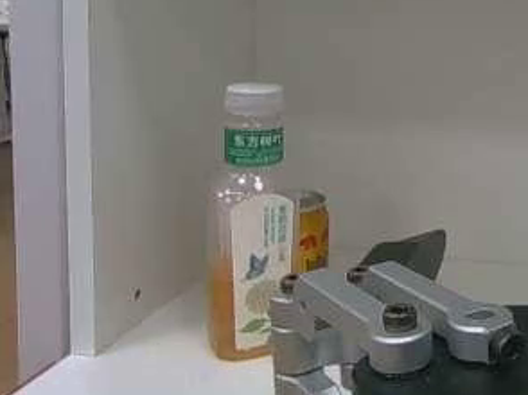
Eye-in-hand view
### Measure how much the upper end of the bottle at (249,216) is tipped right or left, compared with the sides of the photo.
Right by 4 degrees.

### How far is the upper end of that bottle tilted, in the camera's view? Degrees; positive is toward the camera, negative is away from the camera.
12

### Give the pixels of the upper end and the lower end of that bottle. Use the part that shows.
(258,83) and (240,359)

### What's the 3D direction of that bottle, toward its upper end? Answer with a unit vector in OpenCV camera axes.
[0.03, -0.98, -0.18]

